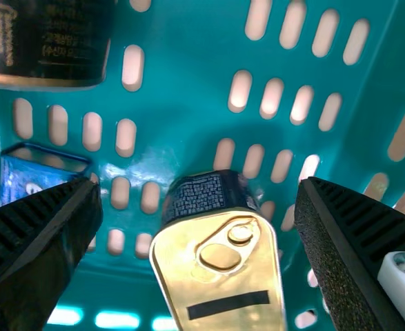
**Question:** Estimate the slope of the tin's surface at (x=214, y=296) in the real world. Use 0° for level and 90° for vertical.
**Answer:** 0 degrees.

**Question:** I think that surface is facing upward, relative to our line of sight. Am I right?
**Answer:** No.

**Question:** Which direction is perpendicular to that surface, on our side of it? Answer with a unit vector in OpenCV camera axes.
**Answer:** x=0.03, y=0.39, z=-0.92

